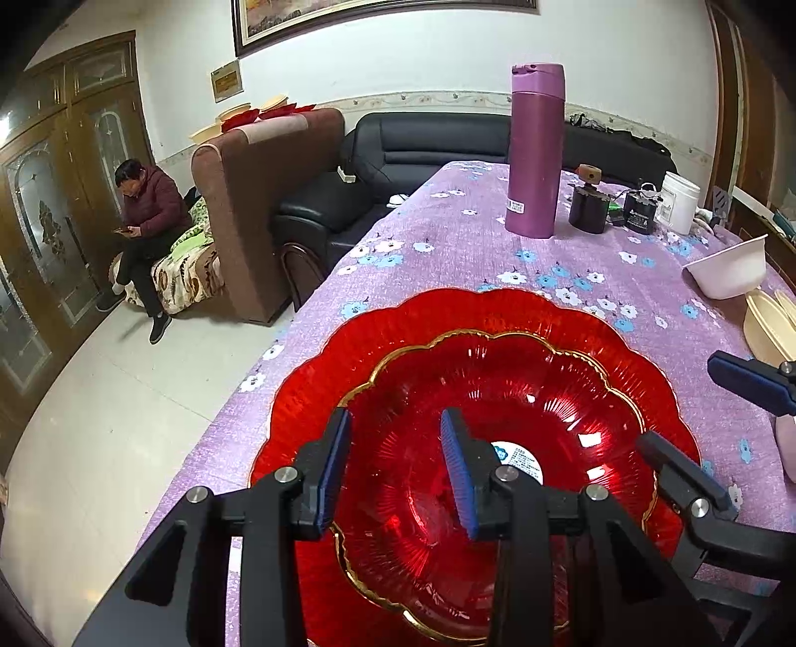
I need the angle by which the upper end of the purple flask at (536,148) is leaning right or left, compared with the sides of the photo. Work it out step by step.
Ends: upper (535,61); lower (529,237)
Result: right by 2°

